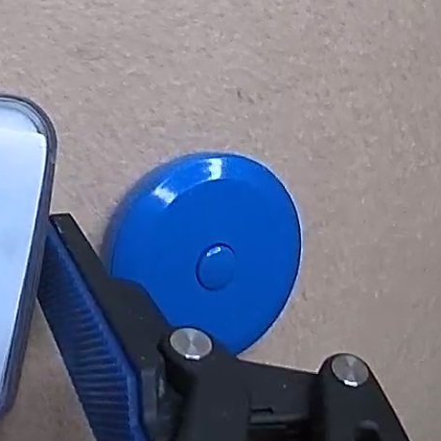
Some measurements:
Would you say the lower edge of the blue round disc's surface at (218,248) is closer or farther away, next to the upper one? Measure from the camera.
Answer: Farther away.
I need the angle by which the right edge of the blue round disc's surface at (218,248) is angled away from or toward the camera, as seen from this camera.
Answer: Away from the camera by 27°.
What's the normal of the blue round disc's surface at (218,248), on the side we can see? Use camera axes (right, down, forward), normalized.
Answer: x=0.45, y=0.14, z=-0.88
